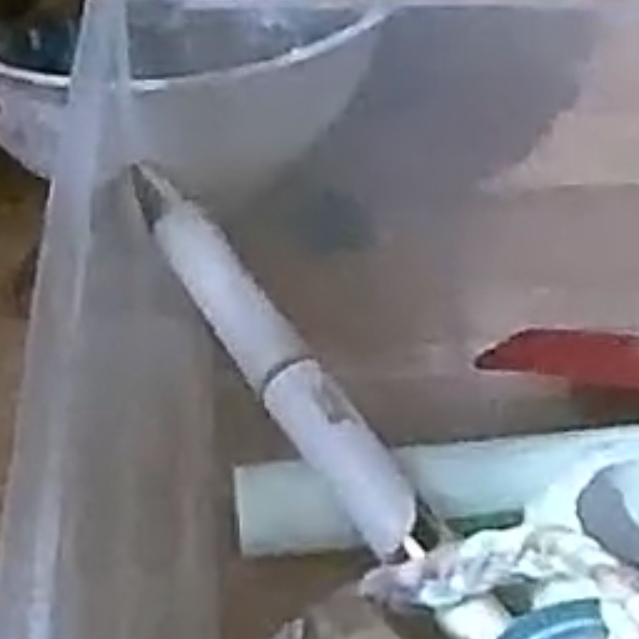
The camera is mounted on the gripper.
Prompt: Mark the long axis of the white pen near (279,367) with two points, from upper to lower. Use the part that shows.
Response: (144,177) and (420,553)

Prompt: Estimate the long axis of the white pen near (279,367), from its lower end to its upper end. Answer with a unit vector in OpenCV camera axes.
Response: x=-0.53, y=-0.68, z=0.50

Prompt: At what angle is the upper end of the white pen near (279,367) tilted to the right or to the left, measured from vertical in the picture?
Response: To the left by 36 deg

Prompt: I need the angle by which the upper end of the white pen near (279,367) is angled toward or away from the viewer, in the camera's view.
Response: Away from the viewer by 30 deg

